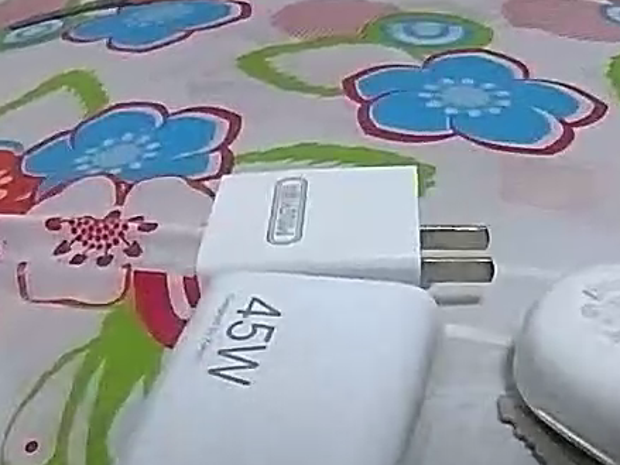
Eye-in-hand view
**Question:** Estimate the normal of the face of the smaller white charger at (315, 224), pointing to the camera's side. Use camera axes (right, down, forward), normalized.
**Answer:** [-0.09, -0.82, -0.56]

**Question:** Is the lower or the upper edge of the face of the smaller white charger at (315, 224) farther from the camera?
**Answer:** upper

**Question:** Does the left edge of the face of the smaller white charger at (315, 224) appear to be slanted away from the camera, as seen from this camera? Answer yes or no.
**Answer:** yes

